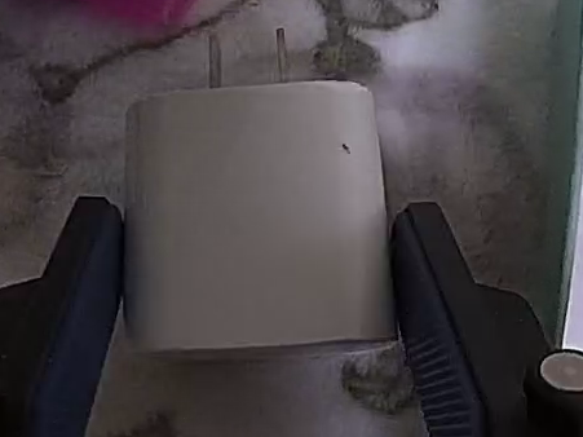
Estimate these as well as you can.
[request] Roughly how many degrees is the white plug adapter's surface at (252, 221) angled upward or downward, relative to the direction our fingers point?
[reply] 40° up
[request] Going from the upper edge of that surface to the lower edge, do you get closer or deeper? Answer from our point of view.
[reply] Closer
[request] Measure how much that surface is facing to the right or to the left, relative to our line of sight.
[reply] 1° right
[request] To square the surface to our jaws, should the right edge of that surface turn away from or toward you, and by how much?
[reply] 0°
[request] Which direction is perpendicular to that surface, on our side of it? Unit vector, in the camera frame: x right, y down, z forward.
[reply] x=0.05, y=-0.18, z=-0.98
